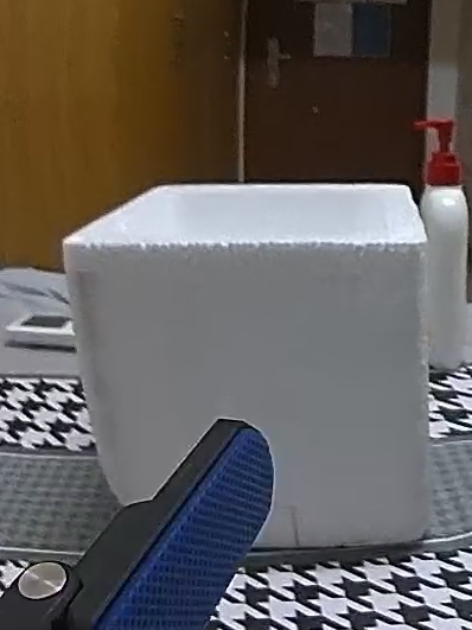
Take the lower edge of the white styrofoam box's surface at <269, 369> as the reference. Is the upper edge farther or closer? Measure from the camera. Closer
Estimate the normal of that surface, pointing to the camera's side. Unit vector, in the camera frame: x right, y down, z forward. [-0.04, 0.30, -0.95]
